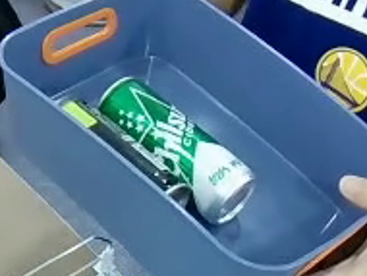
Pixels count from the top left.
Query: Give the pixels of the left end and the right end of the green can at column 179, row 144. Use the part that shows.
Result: column 111, row 85 and column 246, row 205
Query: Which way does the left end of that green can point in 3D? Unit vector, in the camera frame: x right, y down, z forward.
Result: x=-0.69, y=-0.63, z=0.36
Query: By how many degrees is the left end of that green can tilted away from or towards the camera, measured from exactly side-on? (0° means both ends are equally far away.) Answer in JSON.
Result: {"direction": "away", "degrees": 21}
